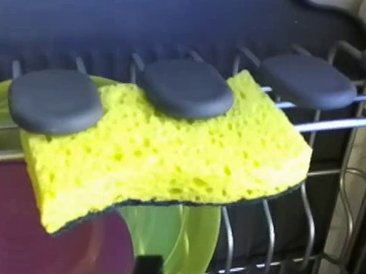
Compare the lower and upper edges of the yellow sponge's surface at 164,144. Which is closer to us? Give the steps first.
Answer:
Normal (right, down, forward): [0.05, -0.79, -0.62]
Result: lower
